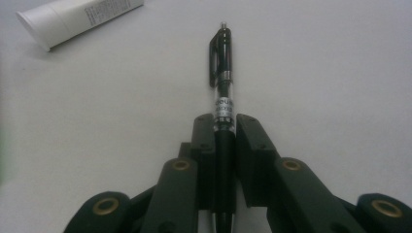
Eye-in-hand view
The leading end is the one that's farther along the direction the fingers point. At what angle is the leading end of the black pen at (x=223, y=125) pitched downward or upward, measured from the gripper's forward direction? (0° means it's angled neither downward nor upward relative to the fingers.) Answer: 38 degrees upward
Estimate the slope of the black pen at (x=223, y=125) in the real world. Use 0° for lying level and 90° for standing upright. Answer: 1 degree
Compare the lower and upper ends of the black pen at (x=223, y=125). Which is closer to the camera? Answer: the lower end
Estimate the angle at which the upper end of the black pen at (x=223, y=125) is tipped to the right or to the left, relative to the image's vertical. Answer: 2 degrees to the left
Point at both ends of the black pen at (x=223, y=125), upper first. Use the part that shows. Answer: (x=219, y=23) and (x=227, y=232)
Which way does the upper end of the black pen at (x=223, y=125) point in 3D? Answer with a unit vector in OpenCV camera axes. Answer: (0.01, -0.82, 0.57)
